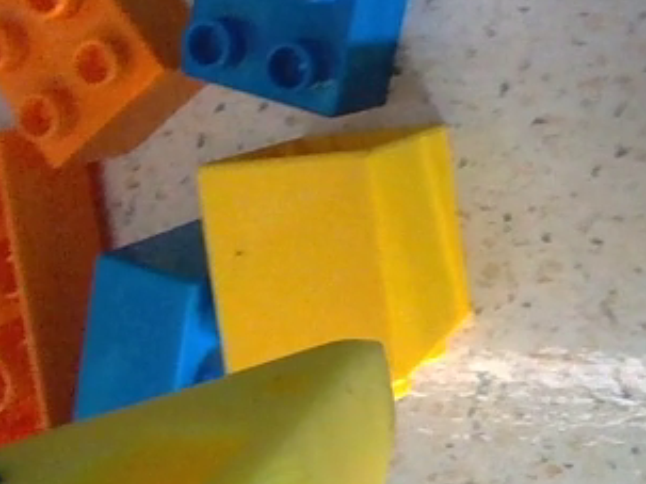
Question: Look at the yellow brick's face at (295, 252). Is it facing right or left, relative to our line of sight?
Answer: left

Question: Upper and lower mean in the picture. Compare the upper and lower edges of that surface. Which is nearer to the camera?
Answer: upper

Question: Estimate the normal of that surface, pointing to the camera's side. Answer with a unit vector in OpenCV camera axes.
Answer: [-0.49, 0.24, -0.84]

